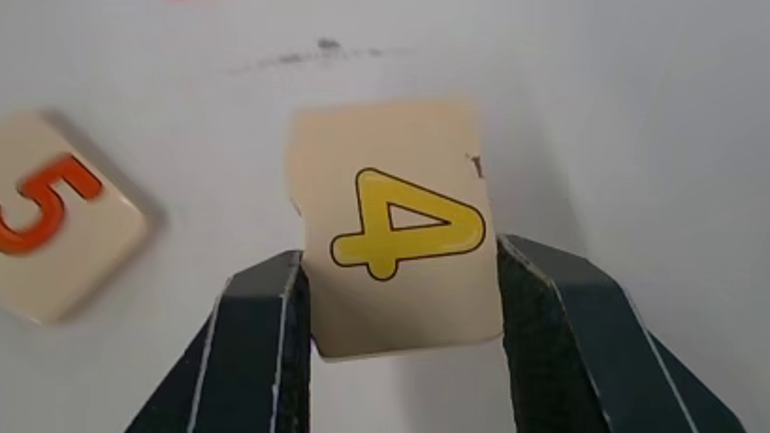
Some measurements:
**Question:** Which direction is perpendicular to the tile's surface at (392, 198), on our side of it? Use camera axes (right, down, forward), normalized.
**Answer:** [0.08, -0.36, -0.93]

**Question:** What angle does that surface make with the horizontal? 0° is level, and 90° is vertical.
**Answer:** 2°

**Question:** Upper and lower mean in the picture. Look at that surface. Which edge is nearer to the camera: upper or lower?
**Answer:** The lower edge

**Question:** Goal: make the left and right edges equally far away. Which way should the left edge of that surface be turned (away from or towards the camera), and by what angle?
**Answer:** Turn it away from the camera by 6°

